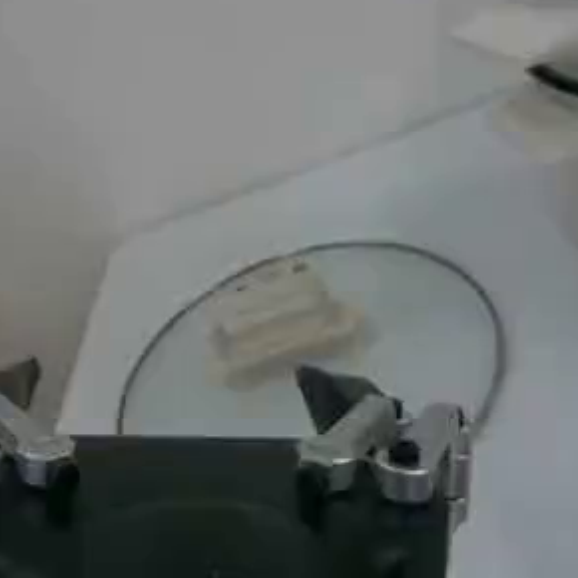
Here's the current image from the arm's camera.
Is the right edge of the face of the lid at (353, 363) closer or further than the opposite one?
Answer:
closer
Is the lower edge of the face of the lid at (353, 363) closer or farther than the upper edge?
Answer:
closer
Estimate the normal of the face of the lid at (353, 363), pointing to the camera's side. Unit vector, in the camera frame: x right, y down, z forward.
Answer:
(-0.34, -0.74, -0.58)
